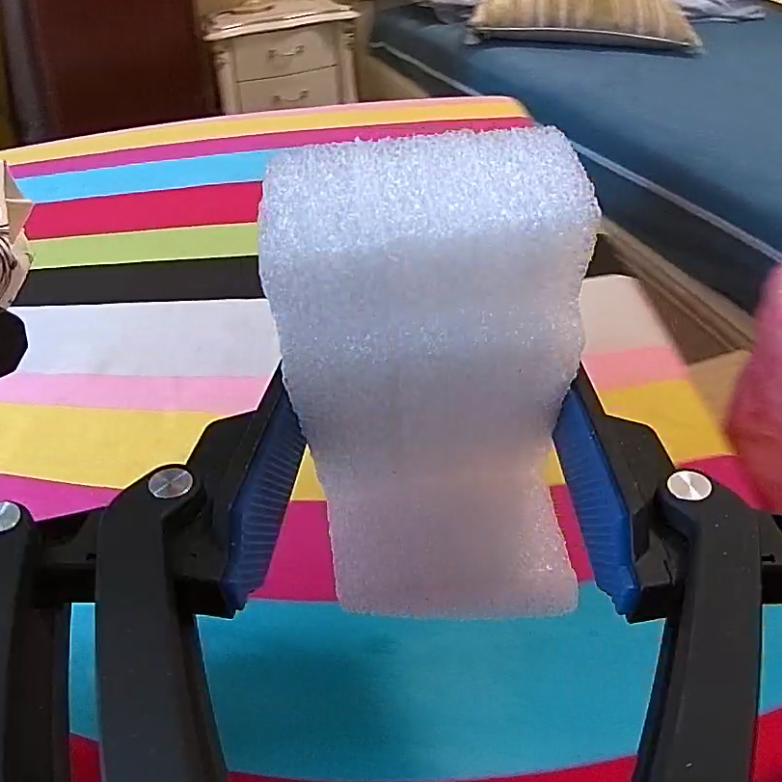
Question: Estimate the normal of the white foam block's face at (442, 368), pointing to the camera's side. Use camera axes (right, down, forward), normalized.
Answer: x=-0.07, y=0.60, z=-0.80

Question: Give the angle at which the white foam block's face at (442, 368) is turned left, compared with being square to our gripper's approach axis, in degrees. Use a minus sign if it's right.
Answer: 1

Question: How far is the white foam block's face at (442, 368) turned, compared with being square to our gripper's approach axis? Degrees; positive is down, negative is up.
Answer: 6

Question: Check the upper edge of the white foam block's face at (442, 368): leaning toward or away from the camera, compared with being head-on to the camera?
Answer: Toward the camera

